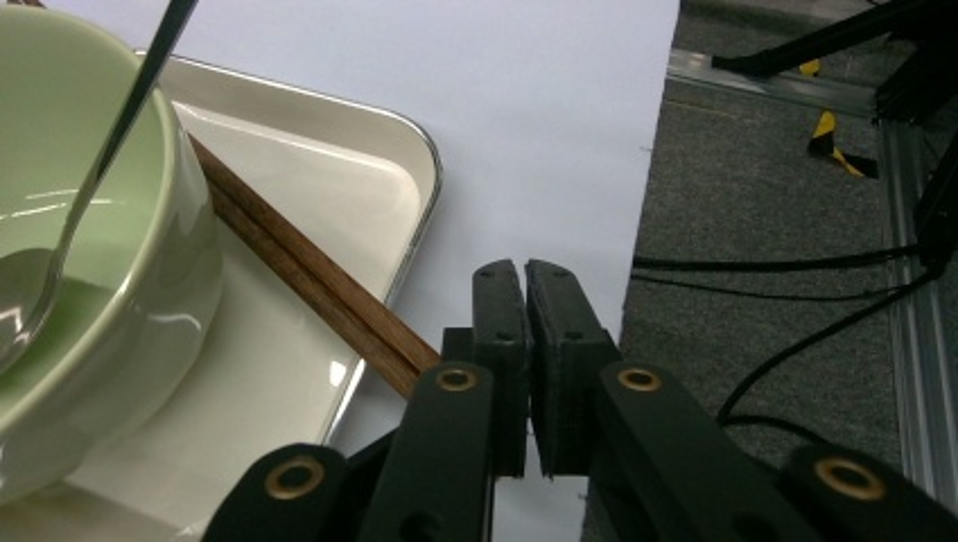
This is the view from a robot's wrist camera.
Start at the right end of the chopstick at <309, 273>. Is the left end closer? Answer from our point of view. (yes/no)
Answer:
no
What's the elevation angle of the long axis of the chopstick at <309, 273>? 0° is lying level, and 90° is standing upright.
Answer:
4°
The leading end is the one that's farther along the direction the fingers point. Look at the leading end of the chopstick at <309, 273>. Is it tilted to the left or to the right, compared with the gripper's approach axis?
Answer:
to the left
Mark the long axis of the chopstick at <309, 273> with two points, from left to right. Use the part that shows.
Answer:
<180, 149> and <422, 380>
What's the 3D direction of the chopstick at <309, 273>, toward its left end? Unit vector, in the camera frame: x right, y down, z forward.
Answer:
[-0.73, -0.58, 0.36]
